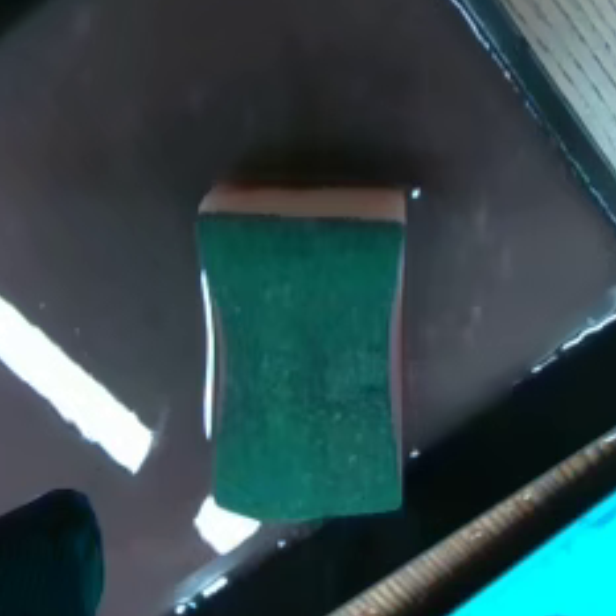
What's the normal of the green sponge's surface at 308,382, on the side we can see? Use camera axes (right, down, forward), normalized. x=-0.10, y=0.37, z=-0.92
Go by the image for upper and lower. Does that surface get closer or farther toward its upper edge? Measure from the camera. Closer.
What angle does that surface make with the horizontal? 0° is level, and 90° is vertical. 2 degrees.
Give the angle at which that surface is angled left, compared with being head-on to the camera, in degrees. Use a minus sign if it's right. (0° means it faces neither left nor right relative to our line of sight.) 6
